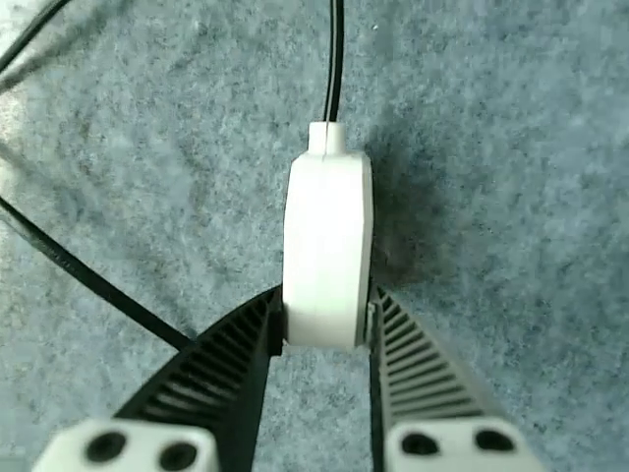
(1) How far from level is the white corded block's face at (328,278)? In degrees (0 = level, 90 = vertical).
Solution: 3 degrees
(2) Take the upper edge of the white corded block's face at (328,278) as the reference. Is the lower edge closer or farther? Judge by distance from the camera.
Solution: farther
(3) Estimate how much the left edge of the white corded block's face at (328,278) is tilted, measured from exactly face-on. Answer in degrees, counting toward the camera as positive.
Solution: -7
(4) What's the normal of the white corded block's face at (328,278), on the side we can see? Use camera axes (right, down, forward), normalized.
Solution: [-0.15, 0.22, -0.96]
